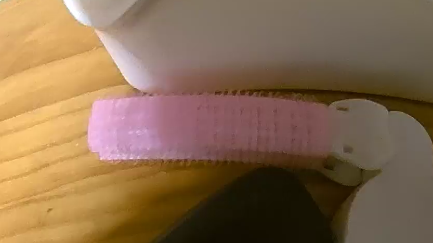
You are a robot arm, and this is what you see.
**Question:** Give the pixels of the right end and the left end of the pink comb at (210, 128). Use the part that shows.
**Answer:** (333, 137) and (87, 133)

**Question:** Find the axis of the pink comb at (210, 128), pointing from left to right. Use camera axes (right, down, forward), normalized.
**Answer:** x=1.00, y=0.02, z=0.00

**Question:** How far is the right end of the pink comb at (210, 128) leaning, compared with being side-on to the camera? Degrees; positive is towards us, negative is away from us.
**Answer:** 1

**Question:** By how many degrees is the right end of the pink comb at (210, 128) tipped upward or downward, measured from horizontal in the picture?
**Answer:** 1° downward

